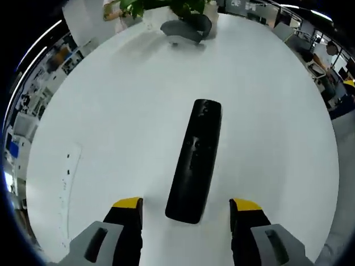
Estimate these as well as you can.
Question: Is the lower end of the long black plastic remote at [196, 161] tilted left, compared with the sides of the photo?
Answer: Yes

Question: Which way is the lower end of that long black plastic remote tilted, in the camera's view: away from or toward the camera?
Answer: Toward

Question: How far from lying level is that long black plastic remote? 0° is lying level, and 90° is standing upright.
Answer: 0 degrees

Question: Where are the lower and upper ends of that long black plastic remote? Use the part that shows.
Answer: [181, 221] and [208, 100]

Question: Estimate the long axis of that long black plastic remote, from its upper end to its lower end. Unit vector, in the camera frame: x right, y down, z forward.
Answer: x=-0.26, y=0.89, z=-0.38

